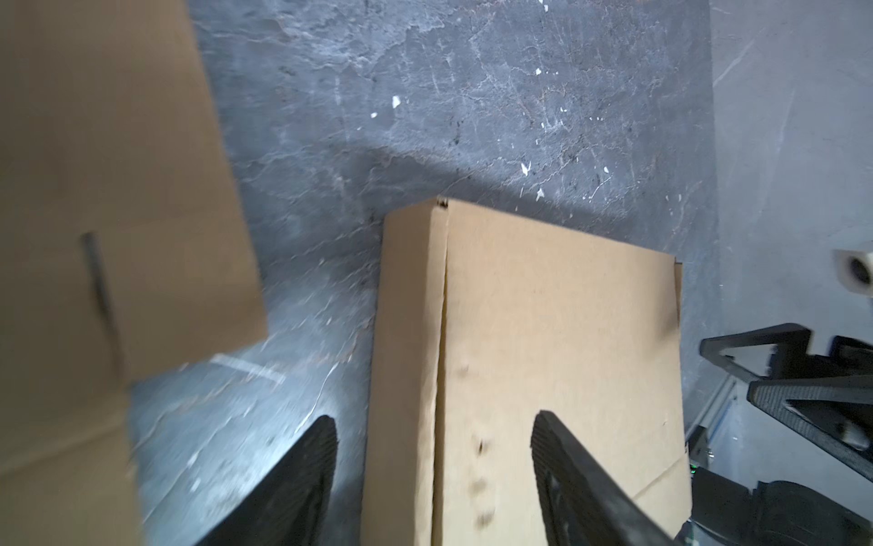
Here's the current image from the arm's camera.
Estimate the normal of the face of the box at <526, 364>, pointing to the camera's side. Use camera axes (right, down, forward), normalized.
[0.58, -0.02, -0.81]

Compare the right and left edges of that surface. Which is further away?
the right edge

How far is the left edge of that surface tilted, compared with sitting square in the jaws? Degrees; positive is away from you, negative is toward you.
-35

